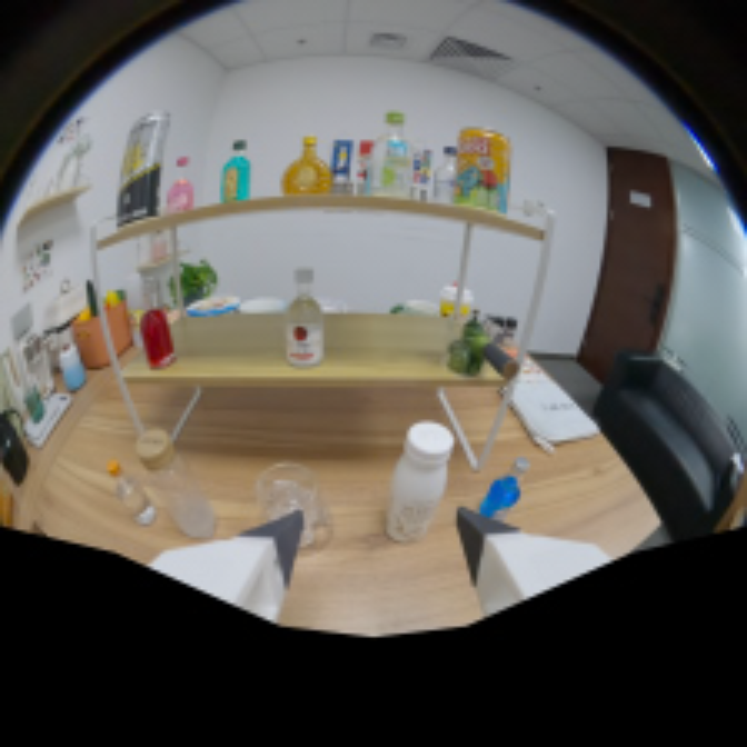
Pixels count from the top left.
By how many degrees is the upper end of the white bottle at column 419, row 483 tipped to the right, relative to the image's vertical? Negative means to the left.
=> 15
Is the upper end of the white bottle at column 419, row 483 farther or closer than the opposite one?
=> closer
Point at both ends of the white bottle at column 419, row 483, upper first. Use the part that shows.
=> column 433, row 423 and column 402, row 541
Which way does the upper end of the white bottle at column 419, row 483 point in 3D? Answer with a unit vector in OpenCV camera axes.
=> x=0.09, y=-0.92, z=-0.39
